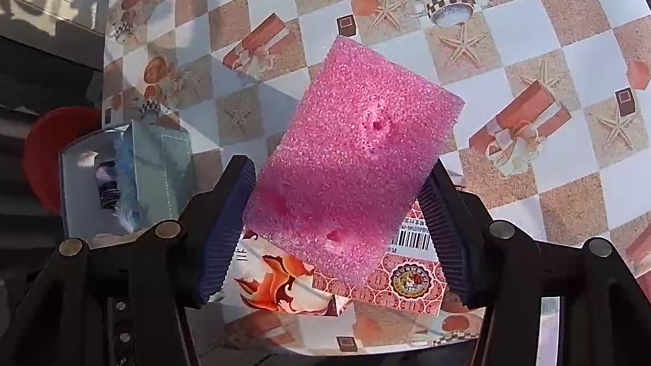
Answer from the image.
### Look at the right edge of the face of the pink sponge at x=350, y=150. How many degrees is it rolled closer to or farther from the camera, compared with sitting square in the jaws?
9° closer to the camera

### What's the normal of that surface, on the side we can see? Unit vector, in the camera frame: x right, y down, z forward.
[-0.18, 0.01, -0.98]

